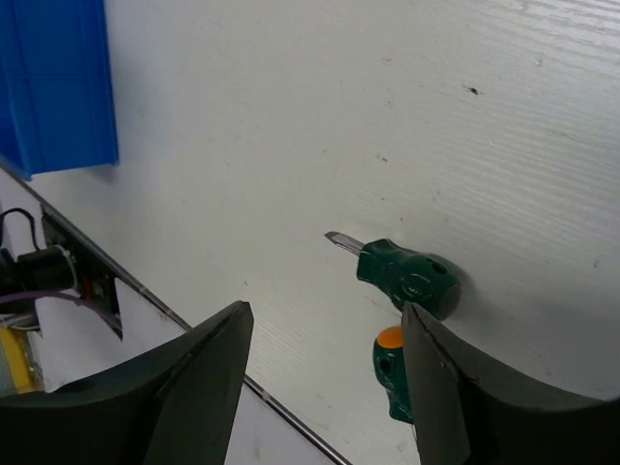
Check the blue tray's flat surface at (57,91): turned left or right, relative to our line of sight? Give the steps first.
Normal (right, down, forward): (0.76, 0.39, -0.53)
Result: Right
